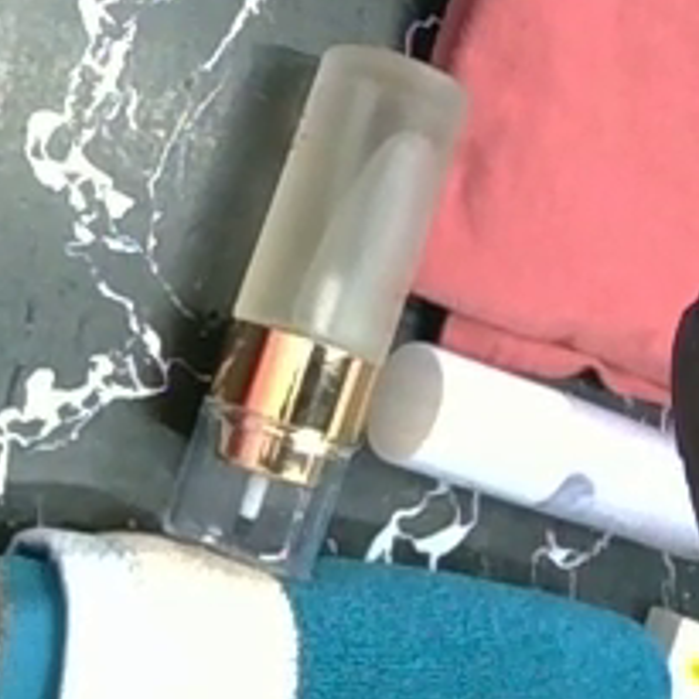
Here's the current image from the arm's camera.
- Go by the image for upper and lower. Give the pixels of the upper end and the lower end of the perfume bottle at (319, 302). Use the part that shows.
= (397, 54) and (238, 559)
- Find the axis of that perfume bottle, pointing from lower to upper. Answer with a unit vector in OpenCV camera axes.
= x=0.30, y=-0.95, z=0.01
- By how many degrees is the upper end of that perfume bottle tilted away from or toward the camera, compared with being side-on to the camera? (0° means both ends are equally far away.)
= away by 2°
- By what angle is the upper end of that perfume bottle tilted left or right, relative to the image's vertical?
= right by 17°
